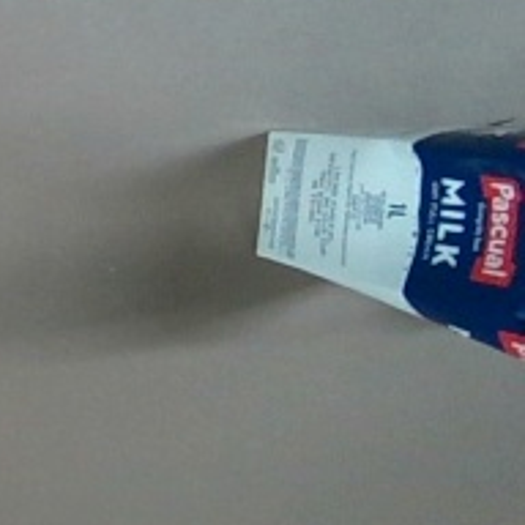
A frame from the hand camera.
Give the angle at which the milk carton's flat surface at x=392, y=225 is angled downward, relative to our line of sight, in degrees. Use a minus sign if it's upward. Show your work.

Normal (right, down, forward): (-0.82, -0.05, -0.57)
Result: -5

